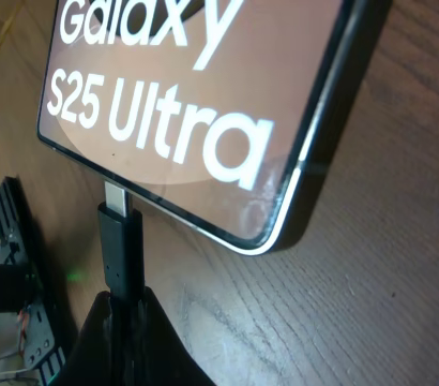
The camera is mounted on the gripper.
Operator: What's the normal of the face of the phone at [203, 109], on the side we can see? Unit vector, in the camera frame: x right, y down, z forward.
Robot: (-0.54, -0.03, -0.84)
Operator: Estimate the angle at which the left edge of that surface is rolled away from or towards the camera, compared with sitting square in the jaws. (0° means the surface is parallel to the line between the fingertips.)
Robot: 49° away from the camera.
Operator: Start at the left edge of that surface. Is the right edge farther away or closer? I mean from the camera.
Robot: Closer.
